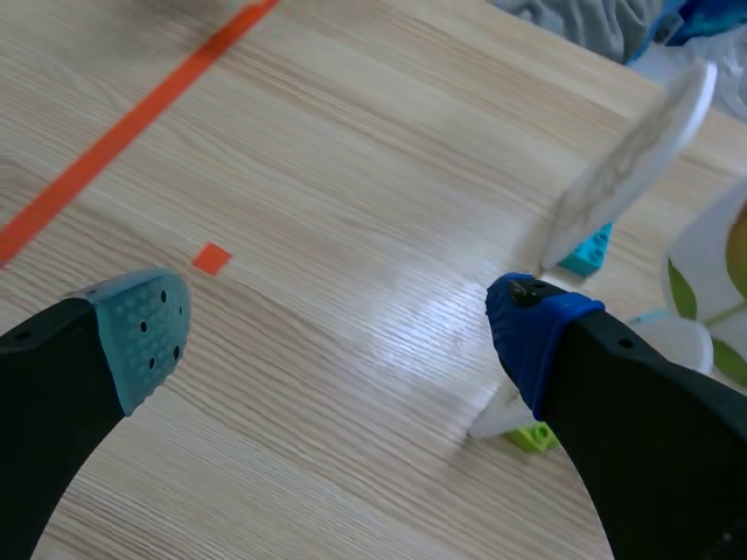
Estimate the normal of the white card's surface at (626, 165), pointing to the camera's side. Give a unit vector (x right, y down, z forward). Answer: (-0.89, -0.46, 0.04)
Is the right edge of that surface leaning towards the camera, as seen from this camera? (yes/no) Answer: yes
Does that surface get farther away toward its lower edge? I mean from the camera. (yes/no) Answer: no
